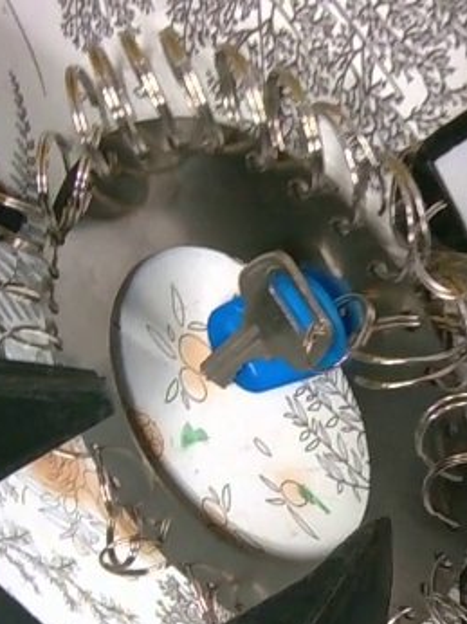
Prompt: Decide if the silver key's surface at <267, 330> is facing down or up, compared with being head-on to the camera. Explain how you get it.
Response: Normal (right, down, forward): [-0.73, 0.29, -0.61]
Result: down

